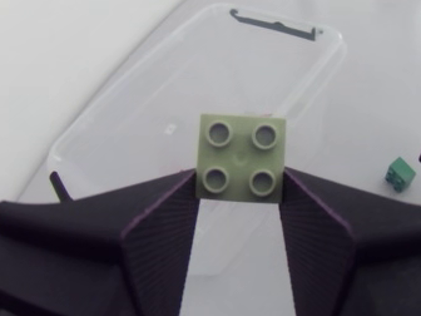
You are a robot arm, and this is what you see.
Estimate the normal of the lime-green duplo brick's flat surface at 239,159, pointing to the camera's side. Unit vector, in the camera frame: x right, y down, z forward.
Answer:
x=-0.12, y=0.04, z=-0.99
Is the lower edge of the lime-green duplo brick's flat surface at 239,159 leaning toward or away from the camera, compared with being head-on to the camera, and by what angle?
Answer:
3 degrees away
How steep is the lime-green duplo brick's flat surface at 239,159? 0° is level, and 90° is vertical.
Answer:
35 degrees
